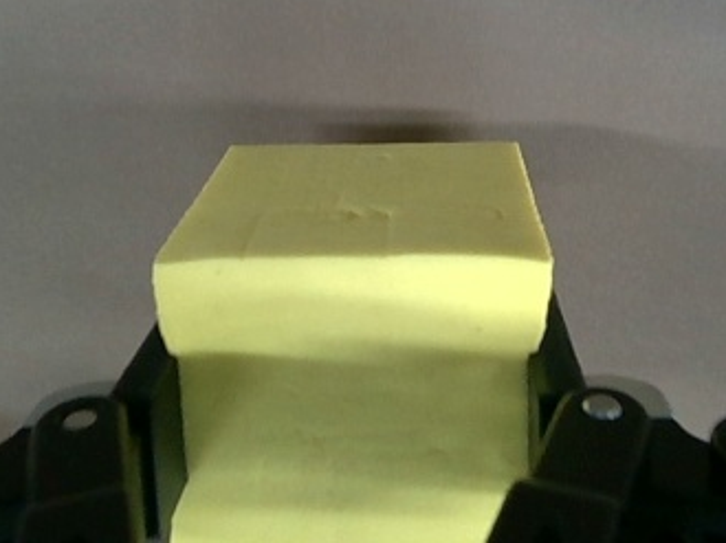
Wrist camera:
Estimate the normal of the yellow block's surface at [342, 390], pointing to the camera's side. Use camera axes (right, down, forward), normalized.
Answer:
x=-0.04, y=0.43, z=-0.90
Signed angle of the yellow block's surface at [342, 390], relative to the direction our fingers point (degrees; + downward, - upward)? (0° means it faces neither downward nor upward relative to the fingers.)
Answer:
3
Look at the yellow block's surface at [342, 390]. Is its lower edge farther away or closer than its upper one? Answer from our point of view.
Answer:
Farther away
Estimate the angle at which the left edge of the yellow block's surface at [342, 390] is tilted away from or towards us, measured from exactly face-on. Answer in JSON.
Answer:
{"direction": "away", "degrees": 4}
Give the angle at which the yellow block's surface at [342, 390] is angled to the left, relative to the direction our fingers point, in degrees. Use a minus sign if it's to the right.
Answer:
-1
